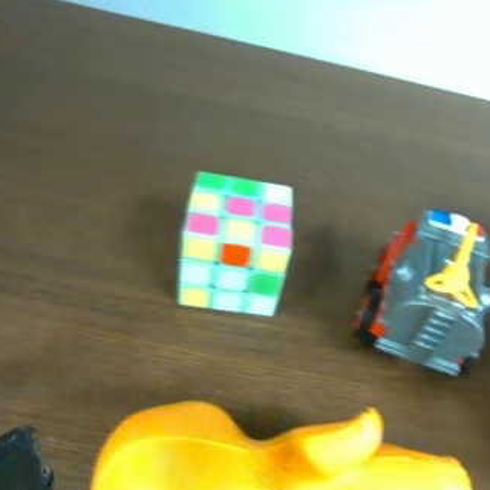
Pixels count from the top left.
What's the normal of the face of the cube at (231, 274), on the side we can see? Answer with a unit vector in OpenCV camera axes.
(-0.08, 0.68, -0.73)

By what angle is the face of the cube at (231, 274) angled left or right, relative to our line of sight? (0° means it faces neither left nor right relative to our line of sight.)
8° left

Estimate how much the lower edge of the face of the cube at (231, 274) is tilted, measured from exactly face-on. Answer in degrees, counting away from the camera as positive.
46

